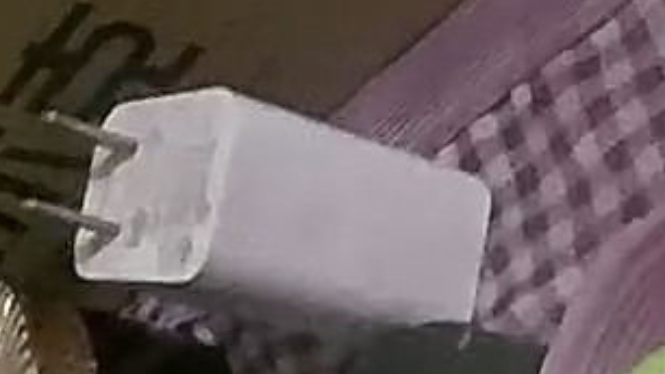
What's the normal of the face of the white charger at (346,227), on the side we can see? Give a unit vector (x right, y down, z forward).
(0.55, -0.03, -0.83)
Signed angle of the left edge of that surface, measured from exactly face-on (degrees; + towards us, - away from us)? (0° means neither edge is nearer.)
34
